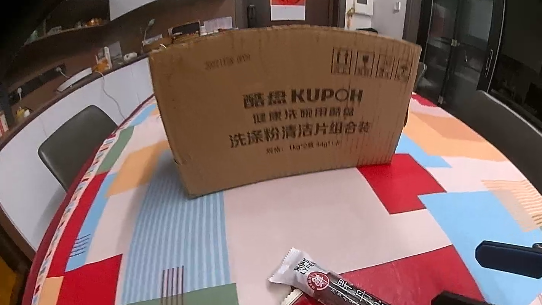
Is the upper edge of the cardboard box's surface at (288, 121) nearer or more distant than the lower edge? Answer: Nearer.
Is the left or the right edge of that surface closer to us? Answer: Left.
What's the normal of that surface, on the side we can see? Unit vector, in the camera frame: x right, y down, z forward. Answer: [0.20, 0.50, -0.84]
